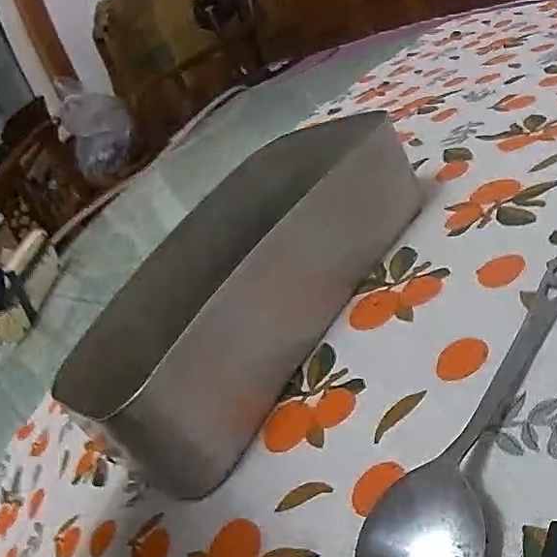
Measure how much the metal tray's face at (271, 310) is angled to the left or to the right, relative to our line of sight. Right by 36°
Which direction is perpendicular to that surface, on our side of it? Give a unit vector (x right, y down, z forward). [0.60, 0.00, -0.80]
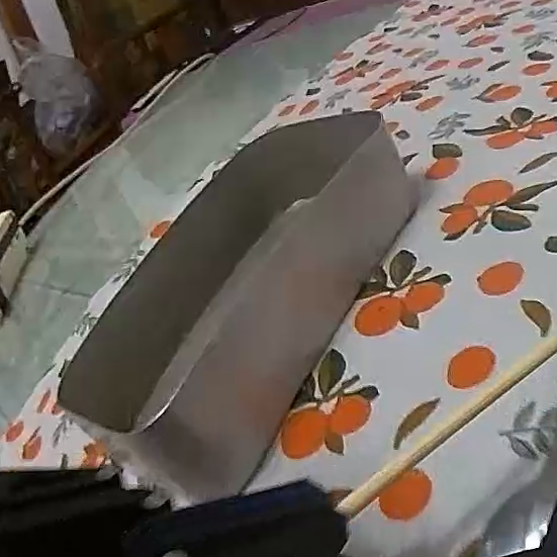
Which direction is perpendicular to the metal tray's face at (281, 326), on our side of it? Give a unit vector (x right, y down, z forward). [0.65, 0.02, -0.76]
